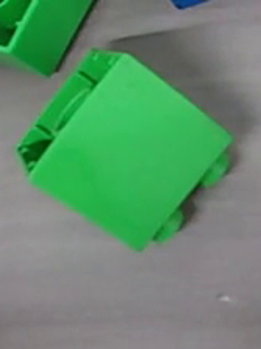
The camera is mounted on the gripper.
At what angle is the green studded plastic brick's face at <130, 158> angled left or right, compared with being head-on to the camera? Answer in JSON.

{"direction": "right", "degrees": 13}

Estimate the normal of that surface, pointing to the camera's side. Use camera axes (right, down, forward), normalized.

[0.22, 0.21, -0.95]

